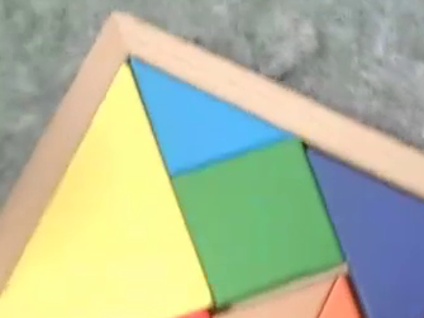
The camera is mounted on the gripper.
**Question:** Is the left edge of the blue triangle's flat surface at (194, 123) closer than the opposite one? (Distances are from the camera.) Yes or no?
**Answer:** No.

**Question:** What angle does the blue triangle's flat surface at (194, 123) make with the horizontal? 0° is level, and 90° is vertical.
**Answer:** 2 deg.

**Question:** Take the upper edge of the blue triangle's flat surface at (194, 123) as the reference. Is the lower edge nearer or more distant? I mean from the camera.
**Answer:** Nearer.

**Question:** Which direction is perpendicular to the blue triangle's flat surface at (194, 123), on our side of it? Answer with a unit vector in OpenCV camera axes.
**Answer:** [-0.21, -0.31, -0.93]

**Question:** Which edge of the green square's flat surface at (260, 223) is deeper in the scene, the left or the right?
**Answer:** The left edge.

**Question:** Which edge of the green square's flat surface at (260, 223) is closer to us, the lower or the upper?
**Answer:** The lower edge.

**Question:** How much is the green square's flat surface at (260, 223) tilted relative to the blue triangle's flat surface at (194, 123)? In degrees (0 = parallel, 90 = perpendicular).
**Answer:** 2 deg.

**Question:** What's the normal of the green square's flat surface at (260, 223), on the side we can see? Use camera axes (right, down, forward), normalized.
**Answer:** [-0.24, -0.31, -0.92]

